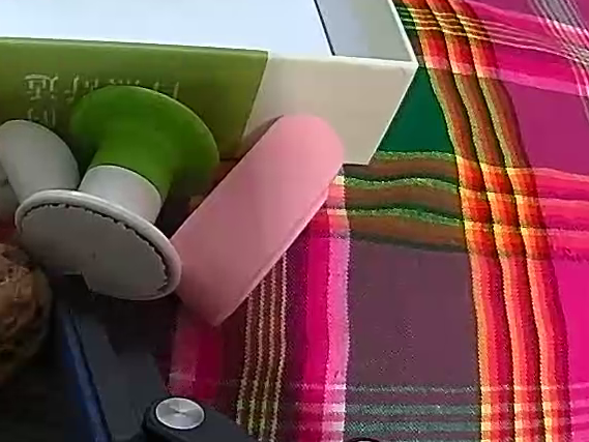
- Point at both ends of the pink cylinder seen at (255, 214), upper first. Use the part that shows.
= (320, 117) and (184, 308)
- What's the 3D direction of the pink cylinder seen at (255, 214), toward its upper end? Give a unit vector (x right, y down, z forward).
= x=0.49, y=-0.71, z=0.51
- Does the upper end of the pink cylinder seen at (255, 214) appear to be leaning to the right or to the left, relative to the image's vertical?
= Right.
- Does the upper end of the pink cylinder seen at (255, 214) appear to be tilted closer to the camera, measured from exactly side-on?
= No.
